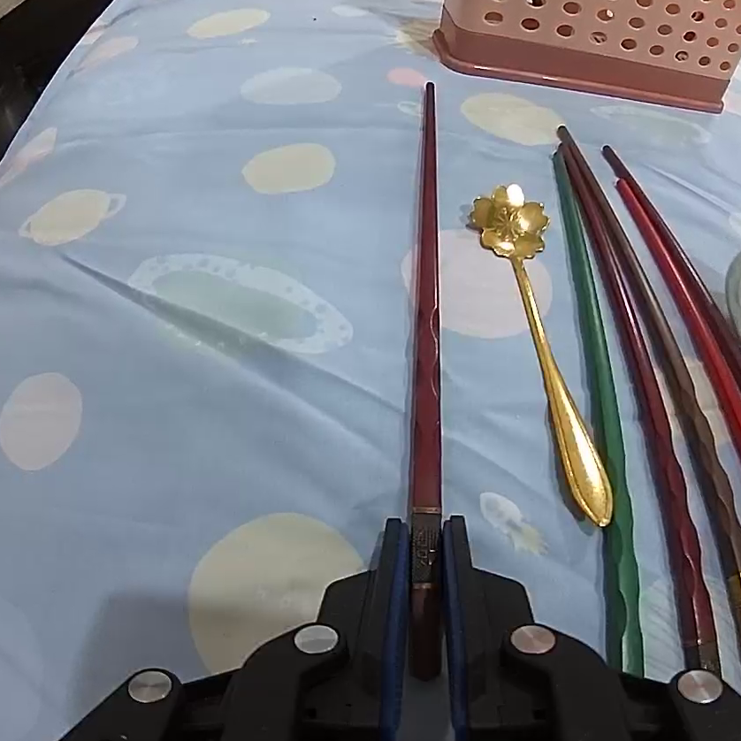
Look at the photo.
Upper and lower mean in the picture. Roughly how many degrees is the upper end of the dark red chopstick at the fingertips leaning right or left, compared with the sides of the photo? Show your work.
Ends: upper column 428, row 82; lower column 423, row 679
Result: 0°
